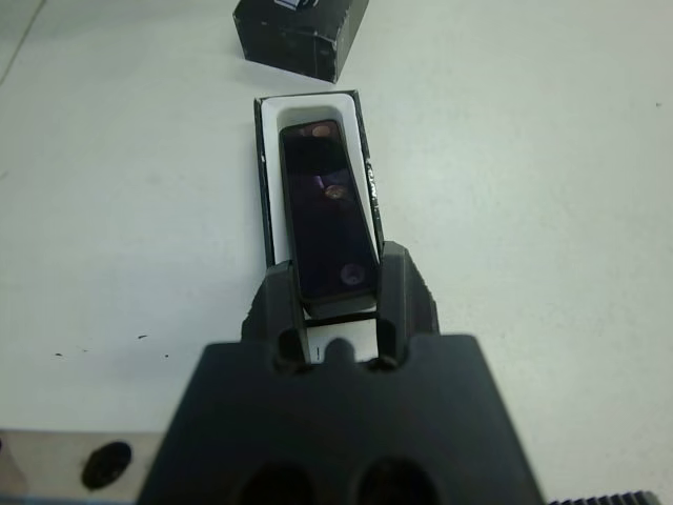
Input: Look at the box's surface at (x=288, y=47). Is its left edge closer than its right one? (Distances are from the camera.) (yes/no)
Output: no
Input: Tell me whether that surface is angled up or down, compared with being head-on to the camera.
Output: down
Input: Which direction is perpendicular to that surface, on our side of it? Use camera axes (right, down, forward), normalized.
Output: [-0.30, 0.89, -0.34]
